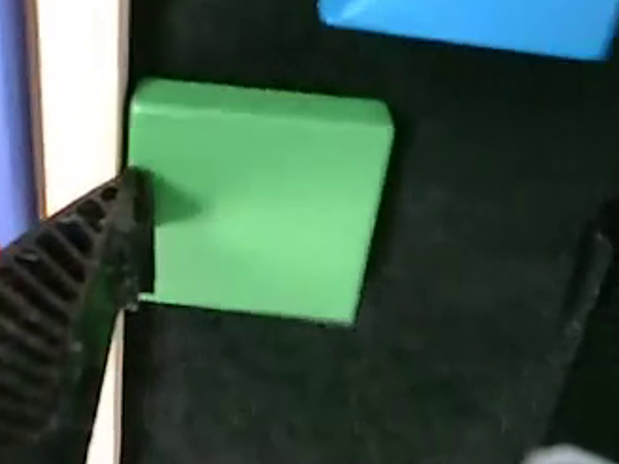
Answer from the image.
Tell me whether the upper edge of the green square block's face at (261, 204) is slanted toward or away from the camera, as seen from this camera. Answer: Toward.
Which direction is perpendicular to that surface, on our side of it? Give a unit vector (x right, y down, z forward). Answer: (0.02, 0.65, -0.76)
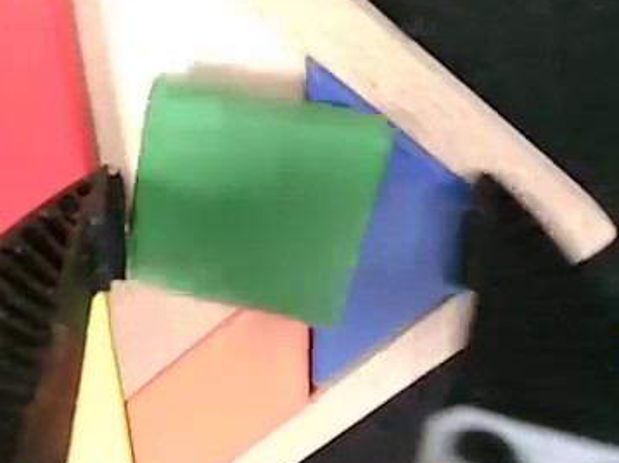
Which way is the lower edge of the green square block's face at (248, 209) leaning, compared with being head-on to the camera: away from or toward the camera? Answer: Away.
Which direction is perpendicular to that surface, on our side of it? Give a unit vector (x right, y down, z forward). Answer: (0.17, 0.54, -0.82)
